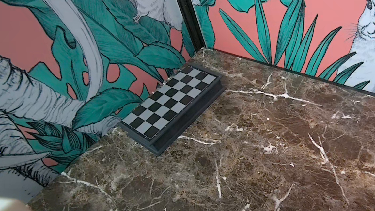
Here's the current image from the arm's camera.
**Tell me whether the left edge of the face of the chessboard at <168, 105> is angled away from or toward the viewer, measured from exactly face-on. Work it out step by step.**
Normal (right, down, forward): x=-0.35, y=-0.72, z=-0.61
Result: away from the viewer

